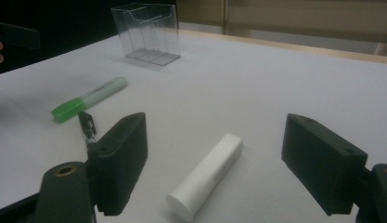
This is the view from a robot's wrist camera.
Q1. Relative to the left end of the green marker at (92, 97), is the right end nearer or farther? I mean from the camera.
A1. farther

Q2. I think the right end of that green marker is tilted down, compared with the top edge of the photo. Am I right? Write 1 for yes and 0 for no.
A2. 0

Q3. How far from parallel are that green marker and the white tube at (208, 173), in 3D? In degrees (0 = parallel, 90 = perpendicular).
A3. 3 degrees

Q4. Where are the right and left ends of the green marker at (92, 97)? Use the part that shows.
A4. (126, 79) and (54, 117)

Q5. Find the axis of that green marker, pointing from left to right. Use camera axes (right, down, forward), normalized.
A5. x=0.59, y=-0.52, z=0.62

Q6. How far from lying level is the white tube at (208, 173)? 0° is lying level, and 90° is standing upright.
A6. 3 degrees

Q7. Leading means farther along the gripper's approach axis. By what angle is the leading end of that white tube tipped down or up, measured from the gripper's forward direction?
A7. up by 19 degrees

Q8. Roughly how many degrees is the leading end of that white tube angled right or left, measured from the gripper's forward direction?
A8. right by 38 degrees

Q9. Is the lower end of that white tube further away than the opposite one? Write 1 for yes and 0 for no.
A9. 0

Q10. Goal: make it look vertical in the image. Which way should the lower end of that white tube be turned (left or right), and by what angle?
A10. turn it right by 40 degrees

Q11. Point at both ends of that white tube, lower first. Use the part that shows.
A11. (175, 213) and (238, 137)

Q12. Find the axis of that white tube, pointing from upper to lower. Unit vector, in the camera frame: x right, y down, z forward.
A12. x=-0.61, y=0.47, z=-0.64

